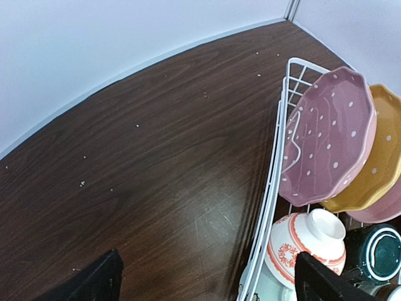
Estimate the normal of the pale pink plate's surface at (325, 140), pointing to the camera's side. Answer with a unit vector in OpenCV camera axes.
[-0.92, -0.33, -0.19]

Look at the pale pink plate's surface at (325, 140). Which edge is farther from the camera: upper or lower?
Upper

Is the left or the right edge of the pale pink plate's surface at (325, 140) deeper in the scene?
Left

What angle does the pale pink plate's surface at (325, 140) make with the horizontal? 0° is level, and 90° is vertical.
73 deg

